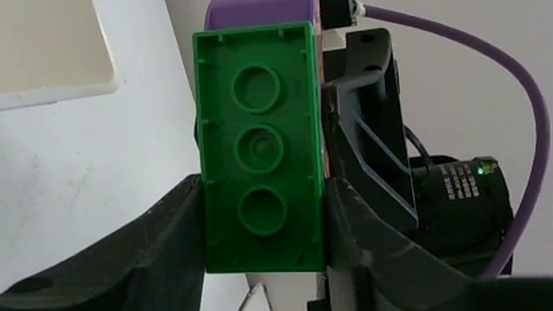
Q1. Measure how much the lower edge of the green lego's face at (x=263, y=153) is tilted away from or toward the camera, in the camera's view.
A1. toward by 1°

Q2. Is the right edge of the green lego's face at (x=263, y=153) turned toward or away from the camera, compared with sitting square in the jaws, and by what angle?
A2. toward by 8°

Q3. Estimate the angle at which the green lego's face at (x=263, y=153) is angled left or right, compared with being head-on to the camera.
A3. left by 11°

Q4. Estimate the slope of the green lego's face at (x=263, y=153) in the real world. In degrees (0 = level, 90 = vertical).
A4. 86°

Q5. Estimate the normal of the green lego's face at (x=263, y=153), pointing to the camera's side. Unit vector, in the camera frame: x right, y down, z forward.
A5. x=-0.17, y=-0.01, z=-0.99

